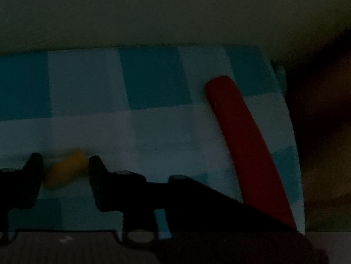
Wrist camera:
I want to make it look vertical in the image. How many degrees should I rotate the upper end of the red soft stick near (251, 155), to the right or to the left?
Turn it 21 degrees right.
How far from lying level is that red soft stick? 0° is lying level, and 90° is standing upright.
1 degree.
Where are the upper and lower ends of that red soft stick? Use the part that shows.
(214, 77) and (277, 237)
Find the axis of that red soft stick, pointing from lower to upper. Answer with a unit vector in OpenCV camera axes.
(-0.43, -0.90, 0.06)
